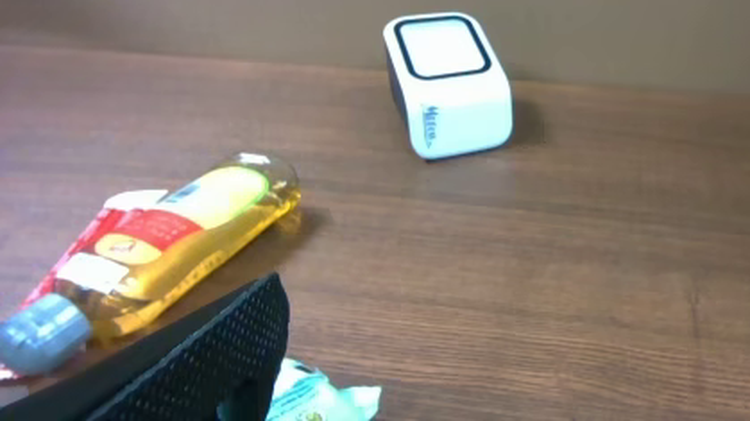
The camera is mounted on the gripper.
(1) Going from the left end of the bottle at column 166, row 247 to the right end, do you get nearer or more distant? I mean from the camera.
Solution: More distant
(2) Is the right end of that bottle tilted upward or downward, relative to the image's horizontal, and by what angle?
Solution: Upward by 36°
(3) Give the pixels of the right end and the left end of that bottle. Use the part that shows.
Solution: column 284, row 159 and column 6, row 363
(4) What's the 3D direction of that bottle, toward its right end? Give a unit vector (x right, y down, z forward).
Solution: (0.57, -0.59, 0.57)
